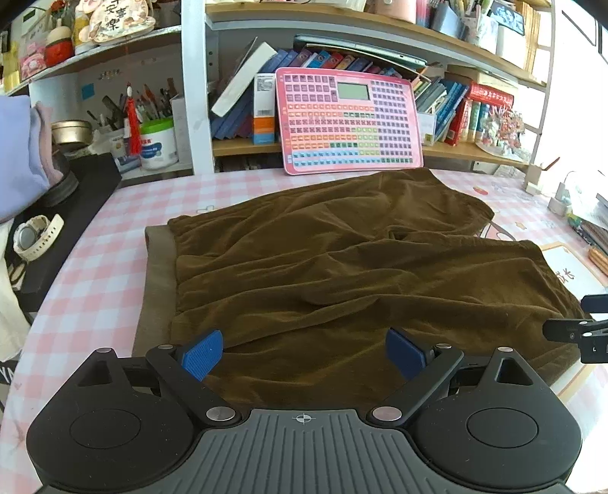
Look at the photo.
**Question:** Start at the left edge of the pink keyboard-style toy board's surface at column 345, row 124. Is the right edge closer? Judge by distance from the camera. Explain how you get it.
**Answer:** Normal (right, down, forward): (0.29, 0.15, -0.95)
Result: No.

